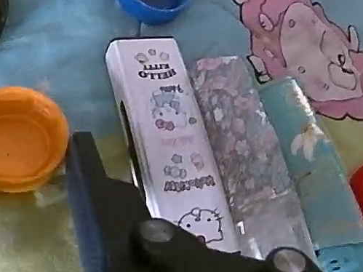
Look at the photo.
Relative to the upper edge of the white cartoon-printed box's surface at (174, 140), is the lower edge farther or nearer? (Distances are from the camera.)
Nearer
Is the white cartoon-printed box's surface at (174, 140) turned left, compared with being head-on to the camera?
Nope
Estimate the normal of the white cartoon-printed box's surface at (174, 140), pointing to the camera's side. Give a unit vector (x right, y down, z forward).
(0.34, -0.44, -0.83)
